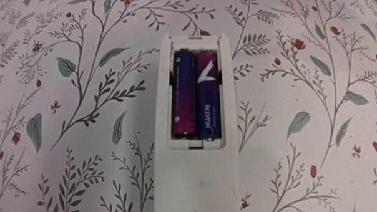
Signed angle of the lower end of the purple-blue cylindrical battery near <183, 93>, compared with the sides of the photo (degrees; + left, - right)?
0
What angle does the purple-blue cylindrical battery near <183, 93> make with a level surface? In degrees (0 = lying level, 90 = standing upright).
1 deg
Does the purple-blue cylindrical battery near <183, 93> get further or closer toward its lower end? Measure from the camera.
Closer
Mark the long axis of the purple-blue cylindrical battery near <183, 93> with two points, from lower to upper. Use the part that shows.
<184, 137> and <183, 50>
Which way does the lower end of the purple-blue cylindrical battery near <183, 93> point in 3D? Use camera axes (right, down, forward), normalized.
[0.02, 0.93, -0.38]
